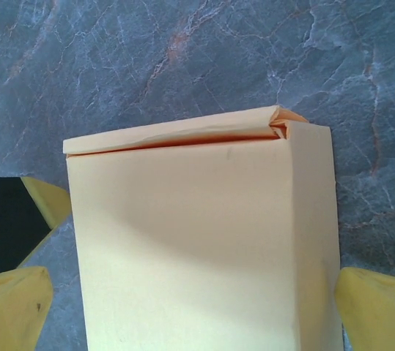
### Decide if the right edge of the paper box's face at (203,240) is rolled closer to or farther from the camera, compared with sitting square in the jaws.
Closer to the camera.

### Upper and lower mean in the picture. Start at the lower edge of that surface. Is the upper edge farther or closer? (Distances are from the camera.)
Closer.

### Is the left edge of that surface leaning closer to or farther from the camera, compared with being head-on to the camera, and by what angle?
33° farther from the camera.

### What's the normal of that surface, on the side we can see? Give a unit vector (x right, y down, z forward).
[-0.54, 0.11, -0.83]

